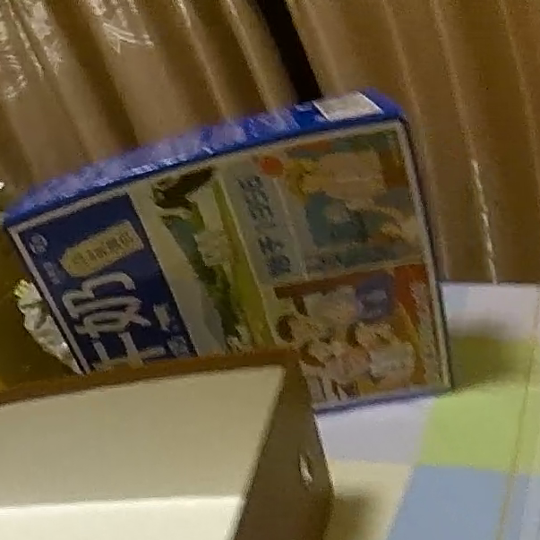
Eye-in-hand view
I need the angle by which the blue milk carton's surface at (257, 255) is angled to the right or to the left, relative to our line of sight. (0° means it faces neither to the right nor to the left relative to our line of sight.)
To the right by 1°

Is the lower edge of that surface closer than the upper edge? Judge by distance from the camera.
No

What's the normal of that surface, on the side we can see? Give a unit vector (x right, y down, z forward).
[0.02, 0.39, -0.92]

